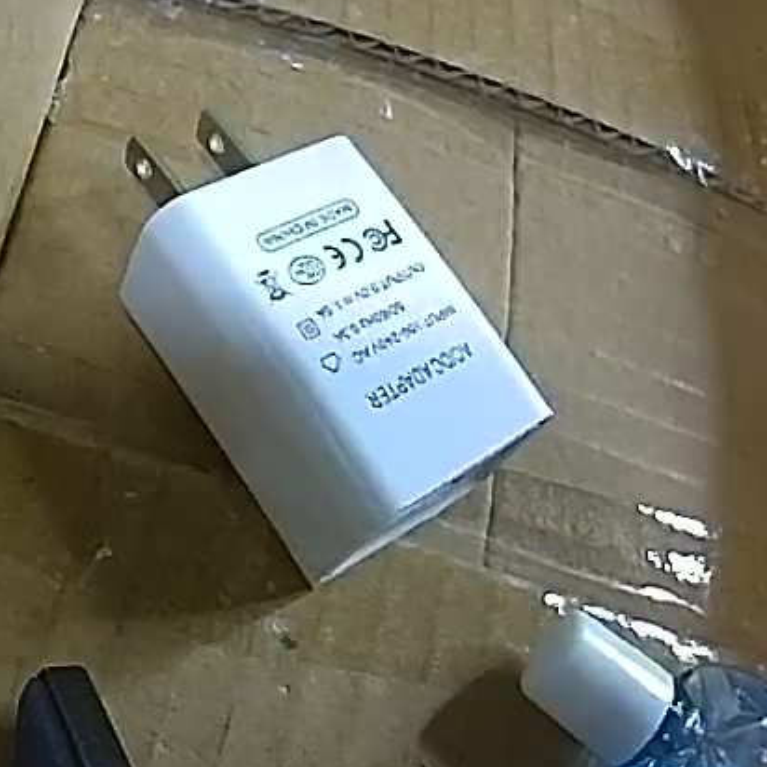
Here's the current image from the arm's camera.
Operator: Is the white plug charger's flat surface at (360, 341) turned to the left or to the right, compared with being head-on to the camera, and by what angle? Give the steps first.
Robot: Normal (right, down, forward): x=0.41, y=-0.47, z=-0.78
Result: 27° to the right.
